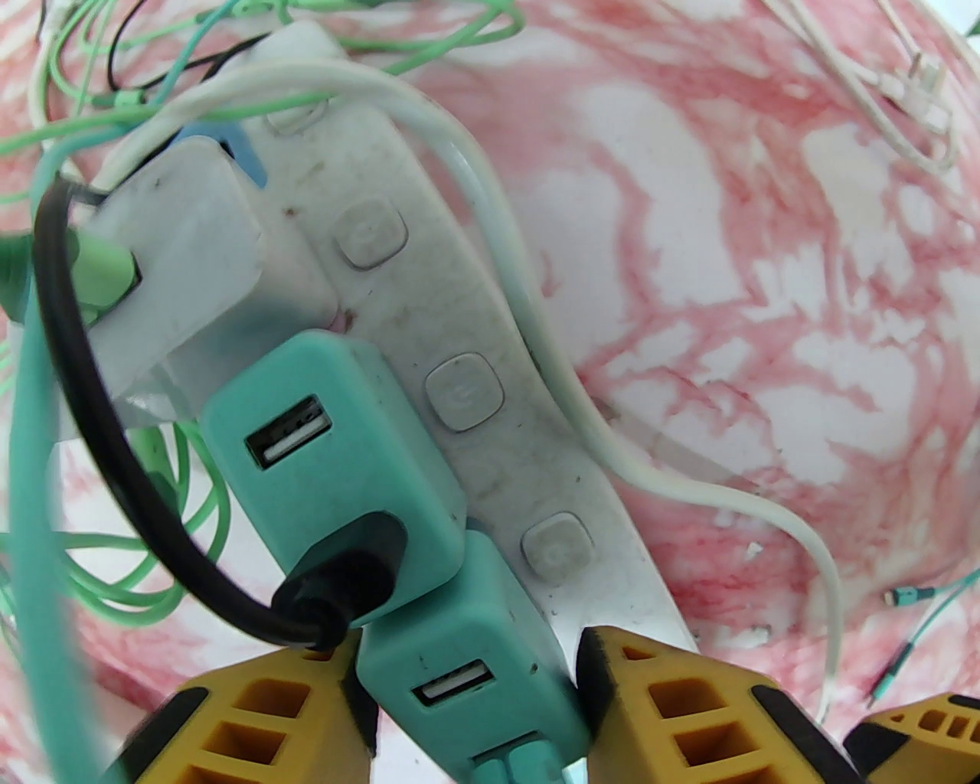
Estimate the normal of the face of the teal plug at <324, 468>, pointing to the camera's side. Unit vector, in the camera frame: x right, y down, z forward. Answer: (0.10, 0.00, -0.99)
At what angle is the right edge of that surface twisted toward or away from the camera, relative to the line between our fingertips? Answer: away from the camera by 1°
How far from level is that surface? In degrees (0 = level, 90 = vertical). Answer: 2°
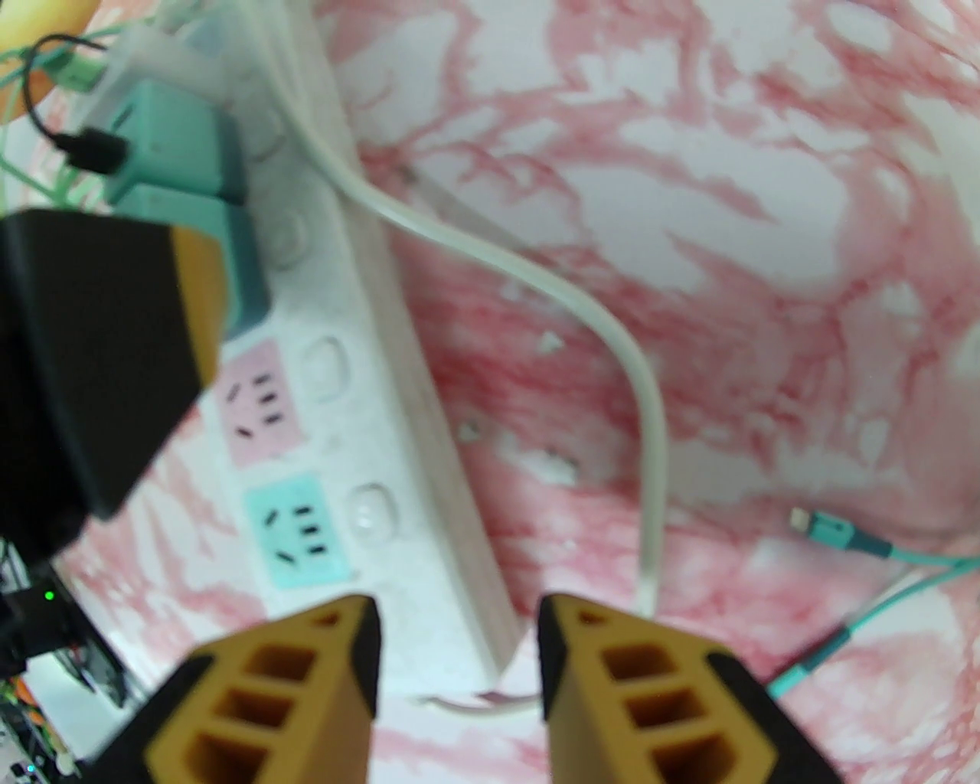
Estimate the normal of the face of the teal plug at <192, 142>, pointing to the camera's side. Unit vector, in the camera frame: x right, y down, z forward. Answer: (0.89, -0.31, -0.34)
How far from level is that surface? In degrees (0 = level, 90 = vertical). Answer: 89°
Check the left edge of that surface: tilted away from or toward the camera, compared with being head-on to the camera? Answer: toward the camera
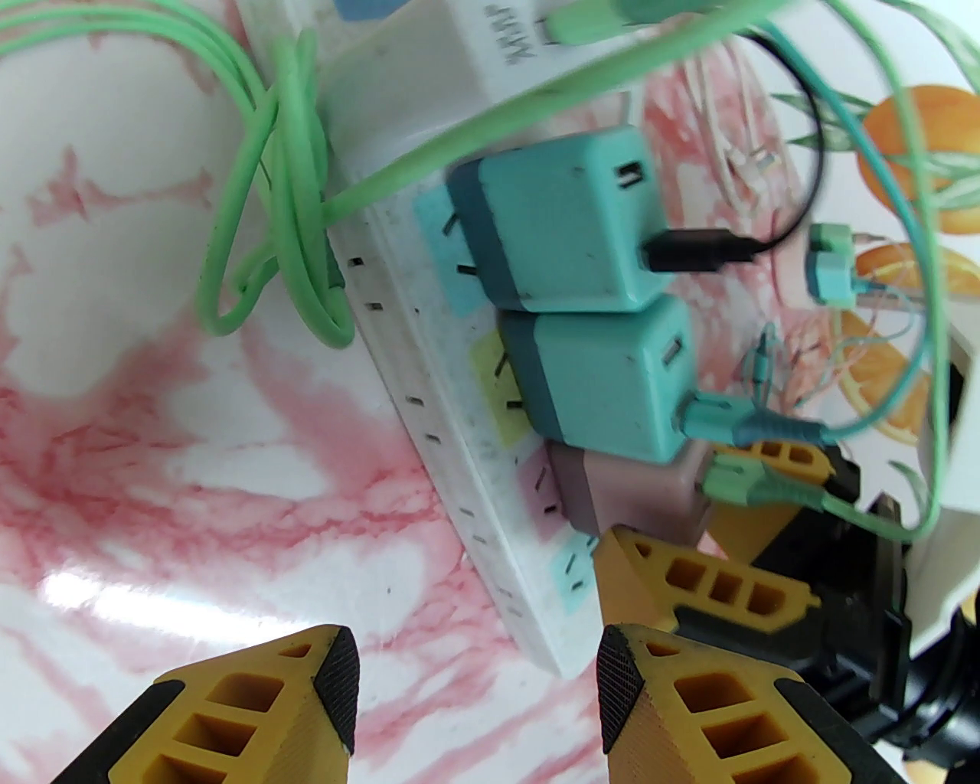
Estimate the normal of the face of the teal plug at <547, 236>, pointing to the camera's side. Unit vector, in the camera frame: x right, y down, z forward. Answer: (-0.63, 0.51, -0.58)
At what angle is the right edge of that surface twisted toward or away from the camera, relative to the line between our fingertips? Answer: toward the camera by 43°
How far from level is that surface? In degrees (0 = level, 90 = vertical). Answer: 87°
